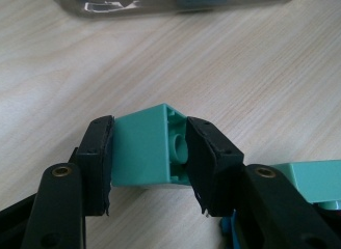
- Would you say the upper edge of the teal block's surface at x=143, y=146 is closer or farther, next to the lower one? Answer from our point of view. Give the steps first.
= Normal (right, down, forward): x=-0.45, y=-0.29, z=-0.84
Result: Farther
